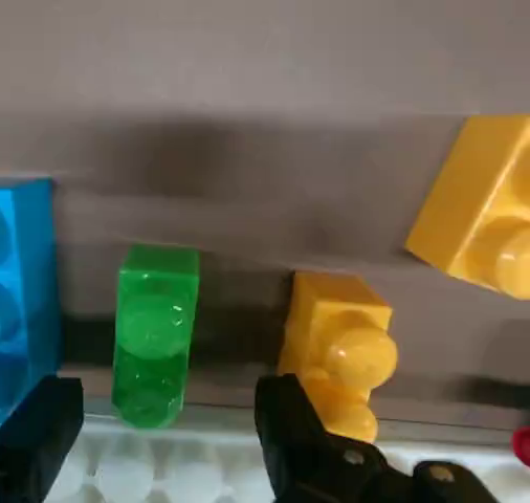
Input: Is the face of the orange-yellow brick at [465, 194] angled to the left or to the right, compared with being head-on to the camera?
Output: to the left
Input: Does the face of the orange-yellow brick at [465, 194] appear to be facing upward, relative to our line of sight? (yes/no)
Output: yes
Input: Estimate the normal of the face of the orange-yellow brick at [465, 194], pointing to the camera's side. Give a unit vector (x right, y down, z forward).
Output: (-0.93, -0.30, -0.23)
